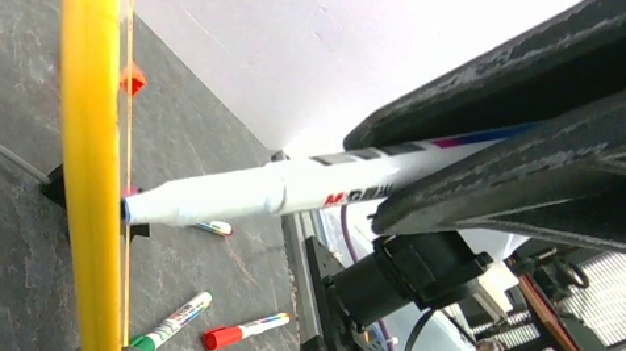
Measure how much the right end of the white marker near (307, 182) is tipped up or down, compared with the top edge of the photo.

11° up

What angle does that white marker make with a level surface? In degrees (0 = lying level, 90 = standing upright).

37°

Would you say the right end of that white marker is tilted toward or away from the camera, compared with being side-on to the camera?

away

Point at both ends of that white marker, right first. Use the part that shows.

(533, 139) and (125, 217)

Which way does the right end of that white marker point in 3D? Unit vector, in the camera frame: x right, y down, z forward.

(0.81, -0.14, 0.57)

